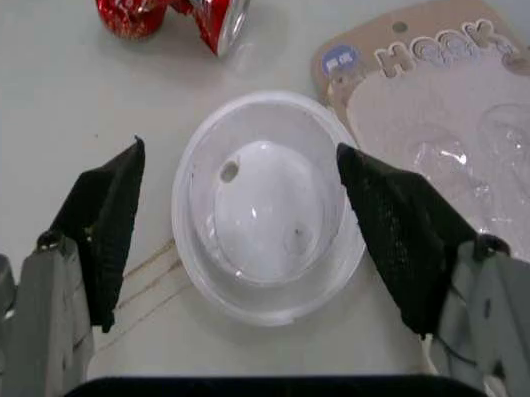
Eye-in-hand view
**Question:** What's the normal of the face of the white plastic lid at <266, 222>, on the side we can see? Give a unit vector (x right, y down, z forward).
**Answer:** (-0.08, -0.48, -0.87)

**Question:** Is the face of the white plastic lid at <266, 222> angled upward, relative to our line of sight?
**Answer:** Yes.

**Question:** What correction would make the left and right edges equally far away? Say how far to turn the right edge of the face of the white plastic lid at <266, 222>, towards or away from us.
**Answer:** Turn it 5° away from us.

